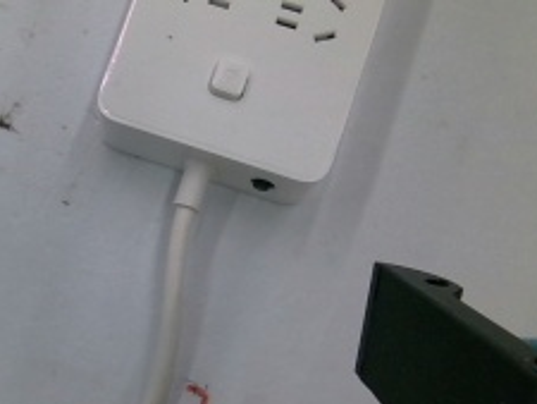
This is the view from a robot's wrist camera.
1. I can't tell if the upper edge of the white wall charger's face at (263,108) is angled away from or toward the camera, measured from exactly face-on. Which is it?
away
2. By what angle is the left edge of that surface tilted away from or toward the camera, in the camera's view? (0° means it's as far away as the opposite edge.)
13° toward
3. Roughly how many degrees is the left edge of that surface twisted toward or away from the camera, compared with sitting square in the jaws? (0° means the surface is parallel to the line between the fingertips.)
3° away
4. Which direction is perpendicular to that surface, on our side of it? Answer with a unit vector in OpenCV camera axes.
[0.22, -0.25, -0.94]
